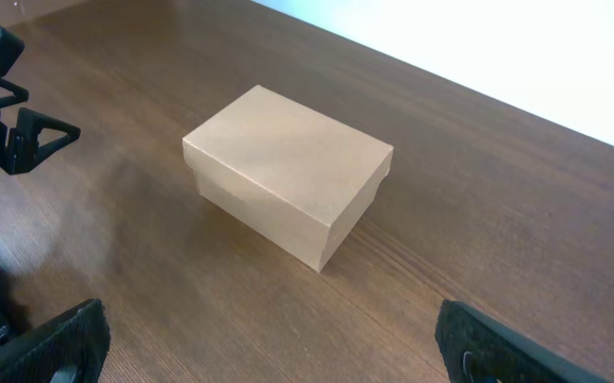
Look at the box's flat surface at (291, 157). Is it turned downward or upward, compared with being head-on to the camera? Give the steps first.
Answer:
Normal (right, down, forward): (0.07, -0.62, -0.78)
Result: Upward.
